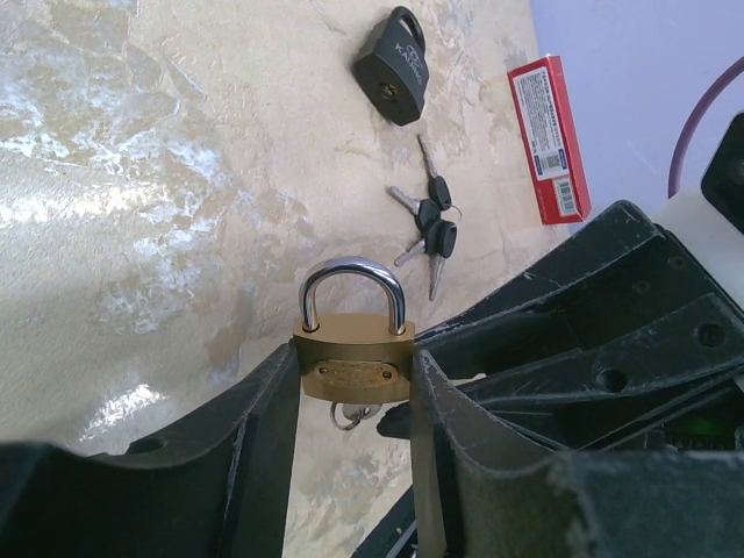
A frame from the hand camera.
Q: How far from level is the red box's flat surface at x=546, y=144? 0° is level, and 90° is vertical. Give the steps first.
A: Normal (right, down, forward): x=-0.46, y=0.41, z=-0.79
Up: x=0.76, y=-0.07, z=-0.65
Result: 82 degrees
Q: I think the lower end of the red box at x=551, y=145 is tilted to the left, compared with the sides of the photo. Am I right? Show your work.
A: Ends: lower x=568, y=224; upper x=532, y=62
Result: Nope
